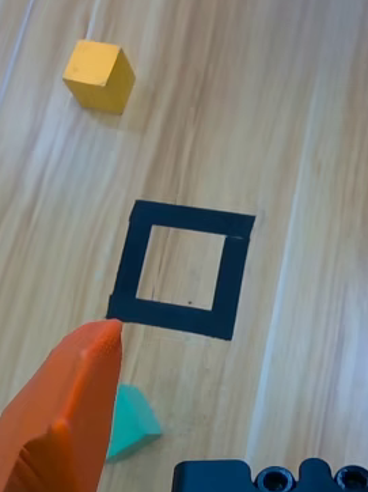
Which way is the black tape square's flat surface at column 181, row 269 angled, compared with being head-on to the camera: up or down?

up

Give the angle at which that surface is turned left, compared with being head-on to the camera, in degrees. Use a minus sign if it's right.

15

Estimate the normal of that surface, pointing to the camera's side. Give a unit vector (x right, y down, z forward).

[-0.24, -0.33, -0.91]

